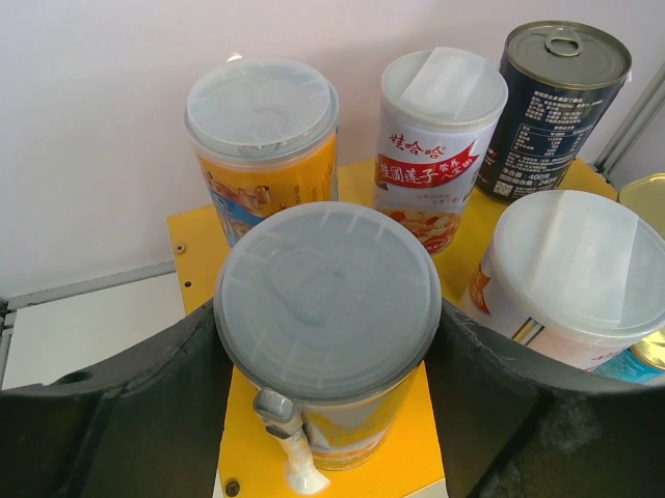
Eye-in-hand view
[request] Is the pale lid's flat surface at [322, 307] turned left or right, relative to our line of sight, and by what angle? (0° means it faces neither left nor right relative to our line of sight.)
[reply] left by 3 degrees
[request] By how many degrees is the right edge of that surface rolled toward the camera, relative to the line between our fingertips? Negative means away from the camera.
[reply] 1
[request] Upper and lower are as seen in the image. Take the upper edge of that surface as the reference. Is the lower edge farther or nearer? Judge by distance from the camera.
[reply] nearer
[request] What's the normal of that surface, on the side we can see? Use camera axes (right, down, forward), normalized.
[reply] [-0.03, -0.52, -0.85]
